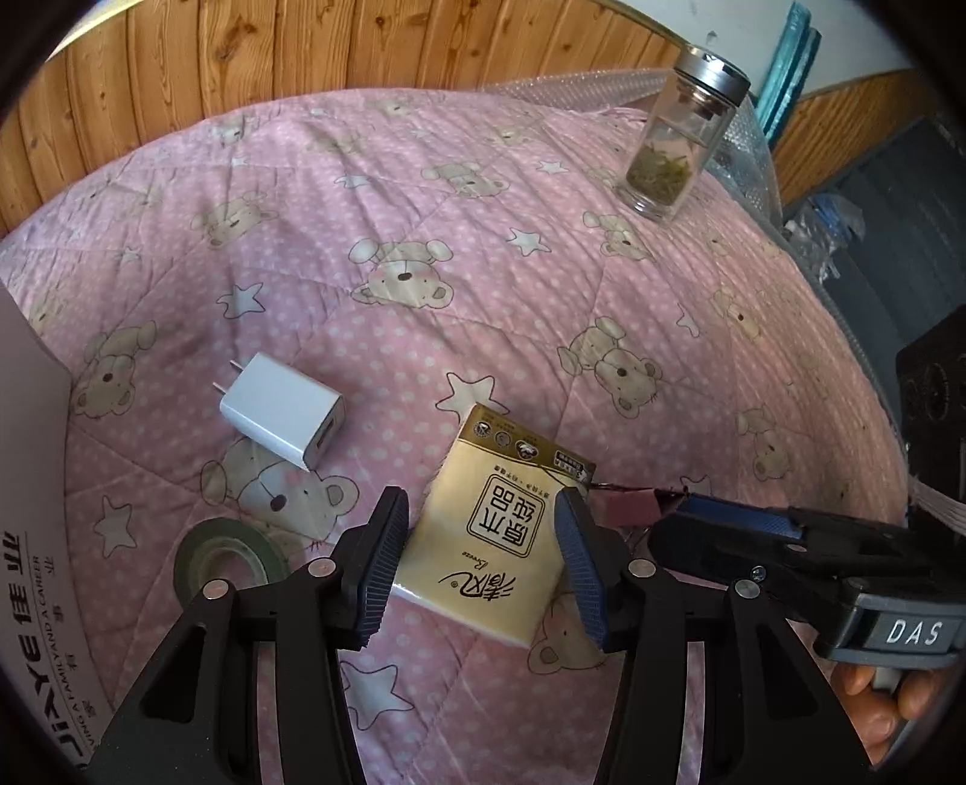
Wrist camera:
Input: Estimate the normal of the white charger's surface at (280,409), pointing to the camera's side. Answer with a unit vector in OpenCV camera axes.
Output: (0.25, -0.47, -0.85)
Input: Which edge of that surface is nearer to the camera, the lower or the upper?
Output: The lower edge
